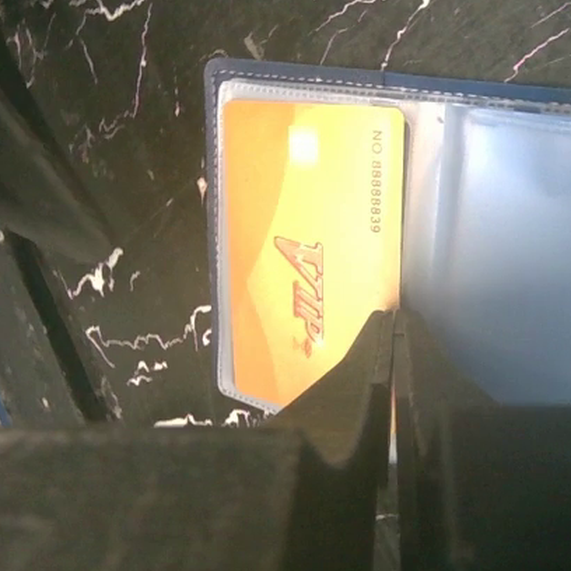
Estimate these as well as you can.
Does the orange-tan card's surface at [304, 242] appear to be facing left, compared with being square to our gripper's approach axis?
yes
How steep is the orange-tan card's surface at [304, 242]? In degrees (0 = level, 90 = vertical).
4 degrees
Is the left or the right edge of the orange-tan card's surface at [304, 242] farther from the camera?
the left edge
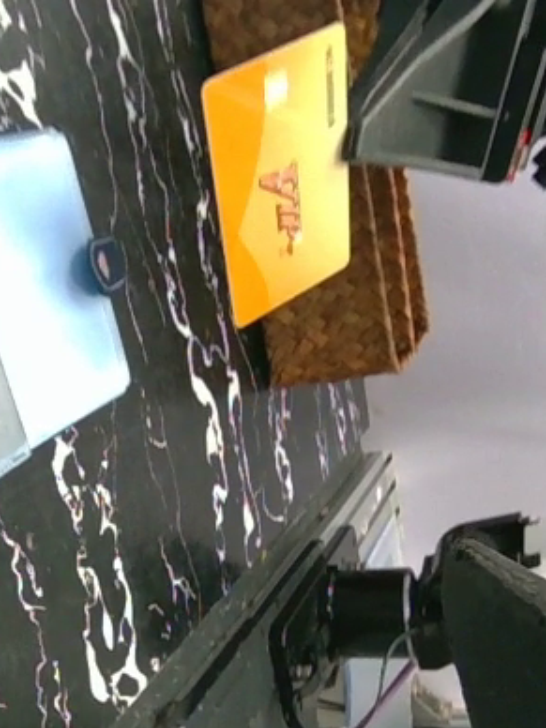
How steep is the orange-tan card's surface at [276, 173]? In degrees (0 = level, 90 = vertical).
41 degrees
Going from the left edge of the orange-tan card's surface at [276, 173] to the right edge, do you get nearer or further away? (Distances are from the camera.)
further away
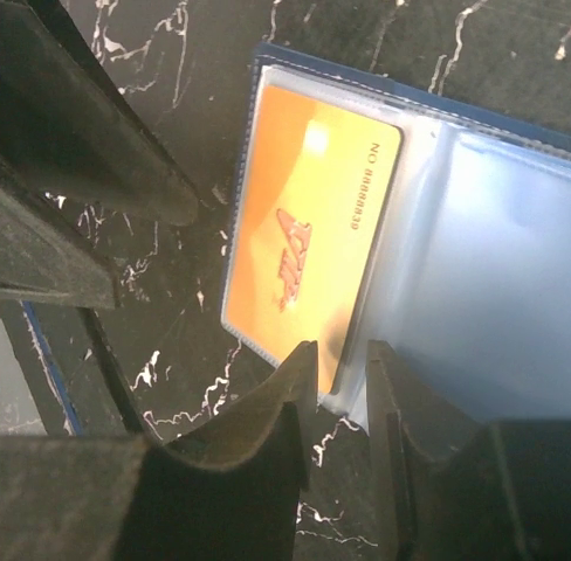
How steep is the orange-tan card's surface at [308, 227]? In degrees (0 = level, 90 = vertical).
1 degree
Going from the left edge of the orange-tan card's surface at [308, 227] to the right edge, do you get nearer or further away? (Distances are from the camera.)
nearer
